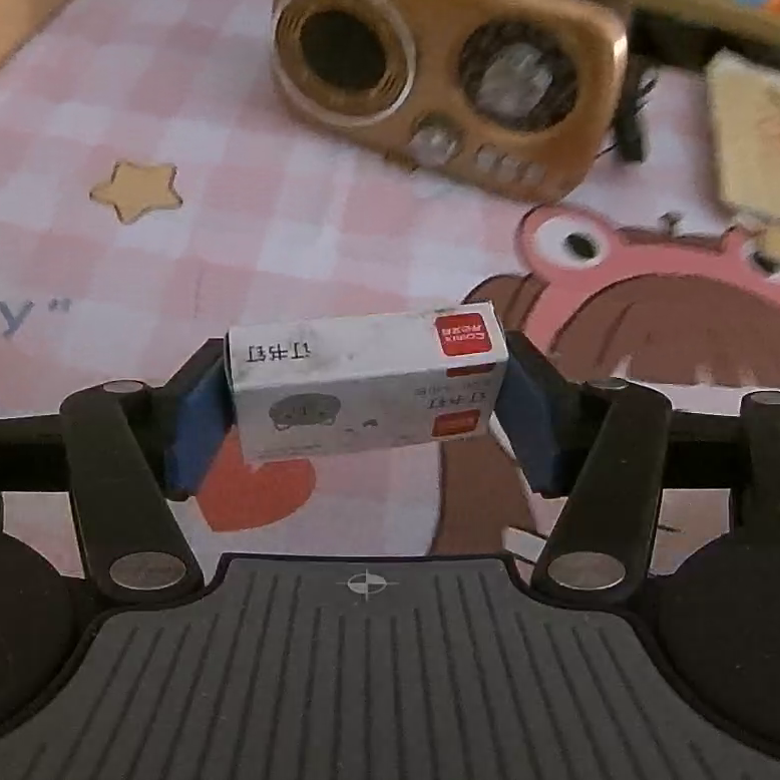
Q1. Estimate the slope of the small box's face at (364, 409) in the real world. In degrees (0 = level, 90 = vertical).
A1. 83°

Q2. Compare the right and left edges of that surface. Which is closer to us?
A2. left

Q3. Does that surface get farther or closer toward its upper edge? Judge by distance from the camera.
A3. closer

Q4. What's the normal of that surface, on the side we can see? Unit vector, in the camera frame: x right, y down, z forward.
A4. [0.18, 0.76, -0.62]

